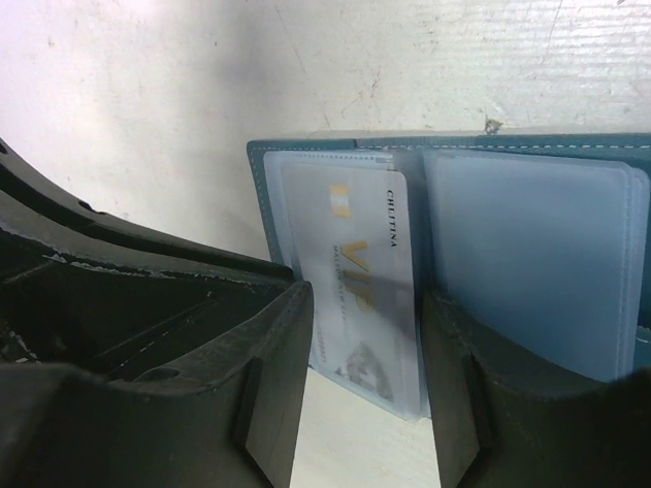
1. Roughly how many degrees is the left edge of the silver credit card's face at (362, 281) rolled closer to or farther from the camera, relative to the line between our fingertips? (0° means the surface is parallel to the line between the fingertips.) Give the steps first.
Normal (right, down, forward): (-0.71, 0.30, -0.63)
Line between the fingertips: (0.99, 0.00, -0.10)
Result: farther by 40°
